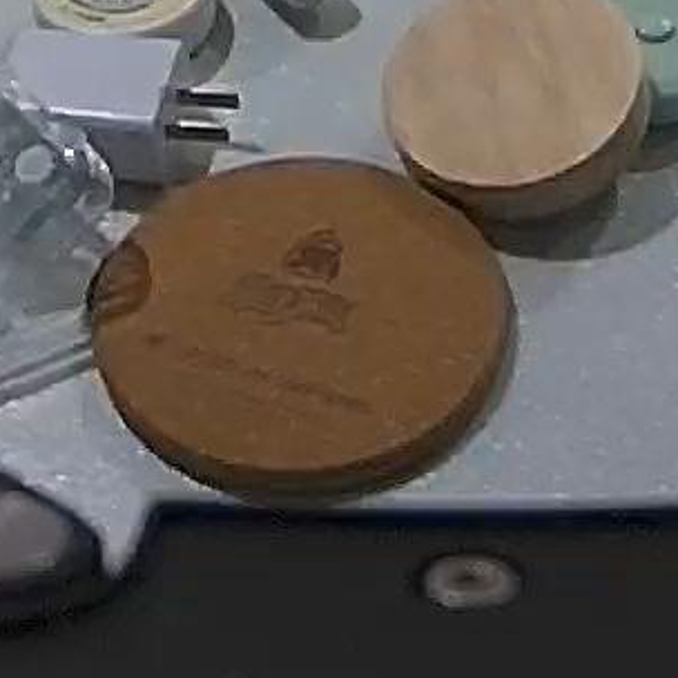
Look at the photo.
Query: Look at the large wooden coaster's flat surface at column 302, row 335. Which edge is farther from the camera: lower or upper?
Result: The upper edge
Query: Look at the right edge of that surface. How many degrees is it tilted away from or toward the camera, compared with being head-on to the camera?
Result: Toward the camera by 7 deg
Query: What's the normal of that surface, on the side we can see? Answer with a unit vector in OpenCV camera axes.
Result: [-0.08, -0.58, -0.81]
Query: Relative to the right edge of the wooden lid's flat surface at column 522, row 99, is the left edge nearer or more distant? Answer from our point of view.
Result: More distant
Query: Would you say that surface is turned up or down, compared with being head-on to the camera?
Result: Up
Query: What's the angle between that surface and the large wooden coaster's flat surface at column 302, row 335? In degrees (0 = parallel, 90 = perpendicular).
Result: 12 deg
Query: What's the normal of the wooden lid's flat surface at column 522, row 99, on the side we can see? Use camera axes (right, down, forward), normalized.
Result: [-0.25, -0.47, -0.85]
